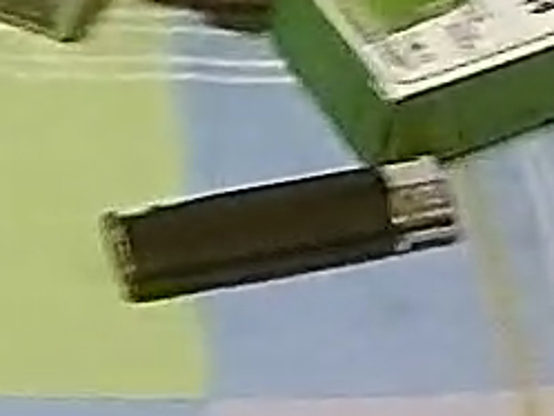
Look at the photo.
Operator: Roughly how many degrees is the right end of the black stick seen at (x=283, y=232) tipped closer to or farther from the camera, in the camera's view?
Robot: Farther from the camera by 17°.
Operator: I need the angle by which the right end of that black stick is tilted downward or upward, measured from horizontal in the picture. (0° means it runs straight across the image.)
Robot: Upward by 11°.
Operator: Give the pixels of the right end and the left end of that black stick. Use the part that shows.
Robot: (x=457, y=197) and (x=109, y=264)
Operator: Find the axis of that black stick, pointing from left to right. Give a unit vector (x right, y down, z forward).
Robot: x=0.94, y=-0.17, z=0.29
